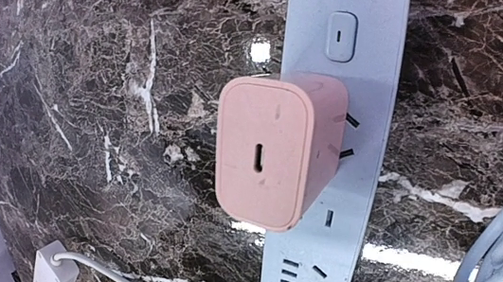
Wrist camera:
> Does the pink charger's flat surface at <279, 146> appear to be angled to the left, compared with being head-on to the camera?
Yes
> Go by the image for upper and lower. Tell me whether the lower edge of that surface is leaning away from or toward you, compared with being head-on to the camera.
Away
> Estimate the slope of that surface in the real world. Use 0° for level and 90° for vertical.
0 degrees
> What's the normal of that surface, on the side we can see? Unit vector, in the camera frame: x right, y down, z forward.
[-0.46, 0.23, -0.86]
